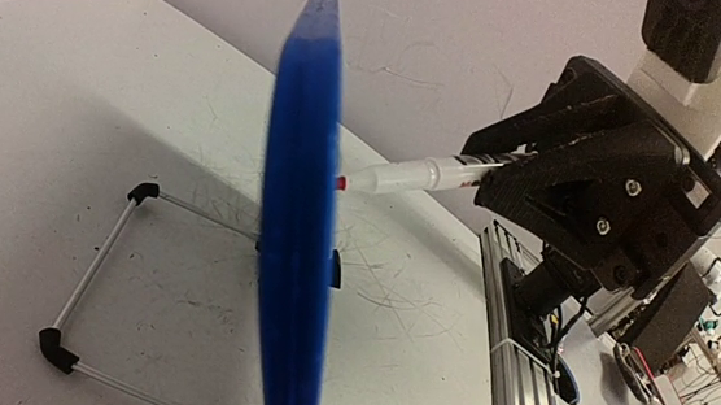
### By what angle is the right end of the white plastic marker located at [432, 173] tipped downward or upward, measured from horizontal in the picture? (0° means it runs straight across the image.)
Upward by 8 degrees.

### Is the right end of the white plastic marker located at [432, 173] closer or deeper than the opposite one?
Deeper.

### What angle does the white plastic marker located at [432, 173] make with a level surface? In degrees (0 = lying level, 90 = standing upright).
31 degrees.

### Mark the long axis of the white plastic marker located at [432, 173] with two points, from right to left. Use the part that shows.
[527, 161] and [337, 186]

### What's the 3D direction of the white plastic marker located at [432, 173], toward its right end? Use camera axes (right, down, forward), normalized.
[0.93, -0.15, 0.34]

